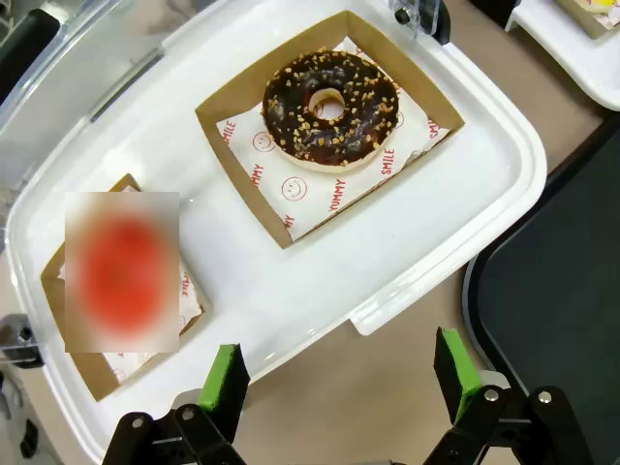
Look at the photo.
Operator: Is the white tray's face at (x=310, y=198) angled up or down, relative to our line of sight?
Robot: Up
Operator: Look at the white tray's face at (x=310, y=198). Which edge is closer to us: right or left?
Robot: Right
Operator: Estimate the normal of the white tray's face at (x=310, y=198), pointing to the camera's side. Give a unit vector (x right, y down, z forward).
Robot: (-0.20, -0.14, -0.97)
